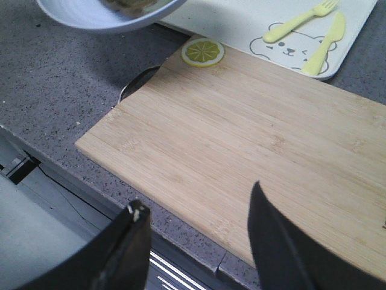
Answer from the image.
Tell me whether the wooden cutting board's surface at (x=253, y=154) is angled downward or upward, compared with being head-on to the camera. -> up
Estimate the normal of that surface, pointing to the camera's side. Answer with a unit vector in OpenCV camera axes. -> x=-0.03, y=-0.57, z=-0.82
